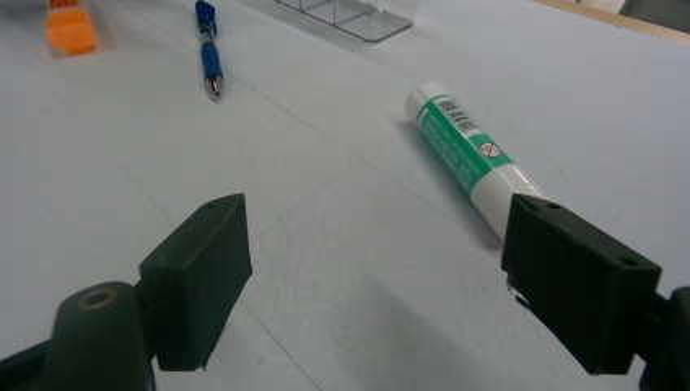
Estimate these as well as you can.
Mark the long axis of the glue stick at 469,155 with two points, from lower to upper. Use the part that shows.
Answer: 525,226 and 416,89
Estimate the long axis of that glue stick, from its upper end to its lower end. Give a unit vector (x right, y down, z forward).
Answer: x=0.32, y=0.73, z=-0.60
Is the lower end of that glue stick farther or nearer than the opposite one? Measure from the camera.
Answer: nearer
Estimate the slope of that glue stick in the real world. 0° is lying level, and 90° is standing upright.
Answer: 1°
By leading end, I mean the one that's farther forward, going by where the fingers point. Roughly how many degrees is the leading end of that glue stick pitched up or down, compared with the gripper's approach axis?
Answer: up by 33°
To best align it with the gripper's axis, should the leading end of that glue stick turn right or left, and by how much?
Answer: turn it right by 22°
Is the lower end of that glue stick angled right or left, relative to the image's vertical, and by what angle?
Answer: right by 39°
